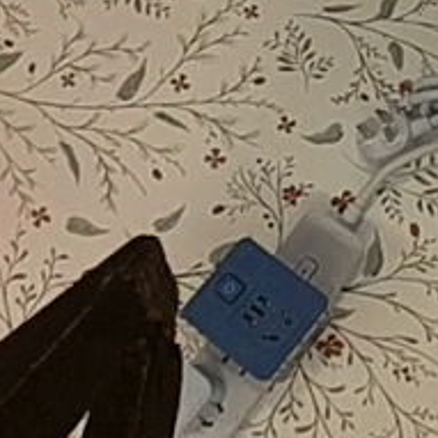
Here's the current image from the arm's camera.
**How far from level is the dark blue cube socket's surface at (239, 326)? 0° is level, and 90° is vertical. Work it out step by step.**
Normal (right, down, forward): [-0.19, -0.21, -0.96]
Up: [-0.20, -0.24, -0.95]
Result: 1°

